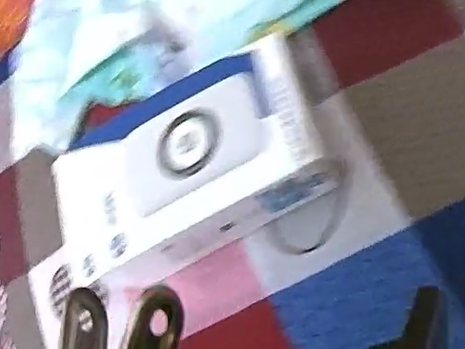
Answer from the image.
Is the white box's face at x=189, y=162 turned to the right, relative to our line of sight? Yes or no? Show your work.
Normal (right, down, forward): [-0.44, -0.32, -0.84]
Result: No.
